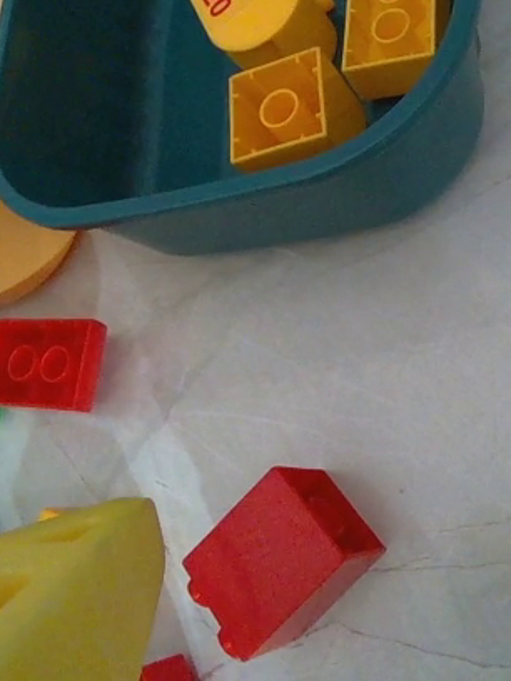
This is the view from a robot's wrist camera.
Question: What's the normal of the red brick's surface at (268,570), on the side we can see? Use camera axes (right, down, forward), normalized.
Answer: (-0.51, -0.21, -0.84)

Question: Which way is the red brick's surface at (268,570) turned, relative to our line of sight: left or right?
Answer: left

